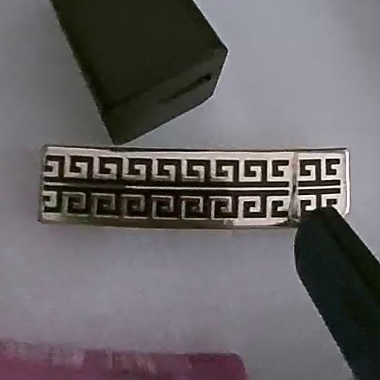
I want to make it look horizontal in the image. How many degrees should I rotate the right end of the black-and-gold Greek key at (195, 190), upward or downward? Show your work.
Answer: Ends: right (351, 186); left (39, 185)
Result: 0°
